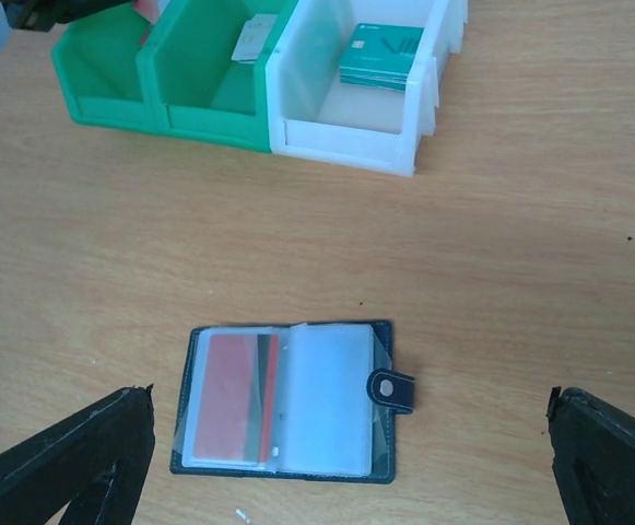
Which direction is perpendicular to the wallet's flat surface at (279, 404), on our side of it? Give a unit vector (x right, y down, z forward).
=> [-0.30, -0.37, -0.88]
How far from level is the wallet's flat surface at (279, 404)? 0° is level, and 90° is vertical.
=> 0 degrees
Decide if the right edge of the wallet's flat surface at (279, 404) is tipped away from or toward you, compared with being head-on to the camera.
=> Toward me
